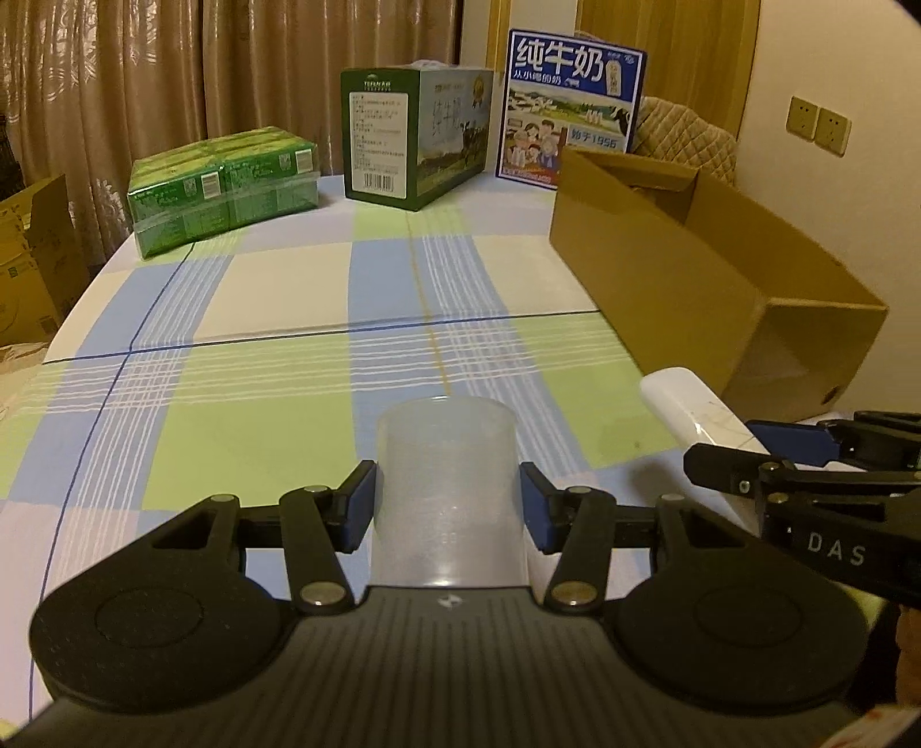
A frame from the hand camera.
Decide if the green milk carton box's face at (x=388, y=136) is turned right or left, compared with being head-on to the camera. left
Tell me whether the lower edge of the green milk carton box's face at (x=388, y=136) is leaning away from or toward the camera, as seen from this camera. away from the camera
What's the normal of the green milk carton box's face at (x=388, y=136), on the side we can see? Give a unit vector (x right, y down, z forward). [-0.40, 0.60, -0.70]
